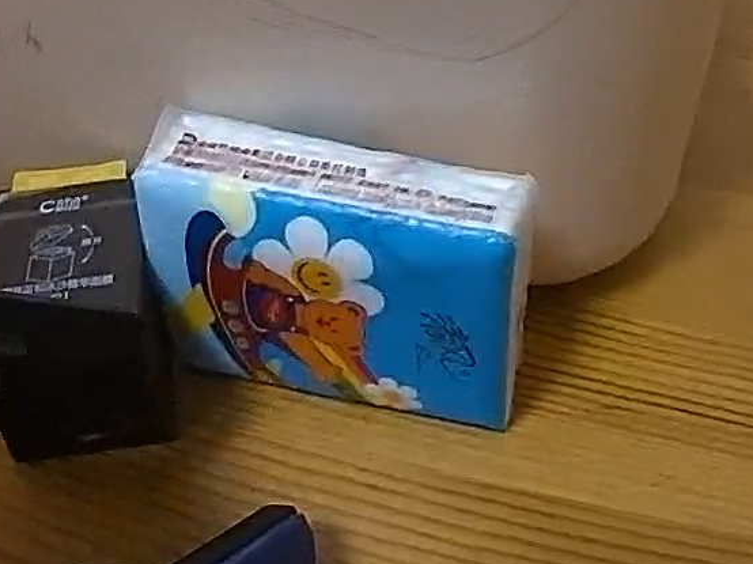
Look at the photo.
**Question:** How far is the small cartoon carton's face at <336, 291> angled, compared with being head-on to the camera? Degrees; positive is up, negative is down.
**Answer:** -43

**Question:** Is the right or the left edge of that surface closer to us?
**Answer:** the right edge

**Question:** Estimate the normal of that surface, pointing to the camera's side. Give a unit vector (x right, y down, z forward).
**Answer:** (-0.28, 0.65, -0.71)

